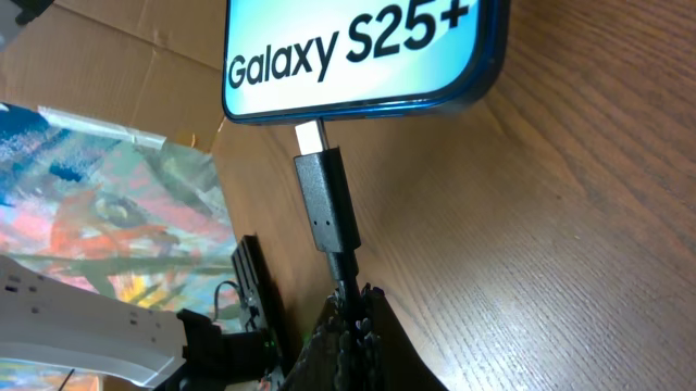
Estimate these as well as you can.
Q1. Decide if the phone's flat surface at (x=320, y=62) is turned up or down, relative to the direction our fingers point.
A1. up

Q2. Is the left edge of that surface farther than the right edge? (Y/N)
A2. Y

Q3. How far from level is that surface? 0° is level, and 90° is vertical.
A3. 15 degrees

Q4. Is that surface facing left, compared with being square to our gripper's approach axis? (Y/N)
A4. Y

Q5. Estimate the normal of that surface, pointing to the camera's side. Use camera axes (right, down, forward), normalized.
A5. x=-0.59, y=-0.01, z=-0.80

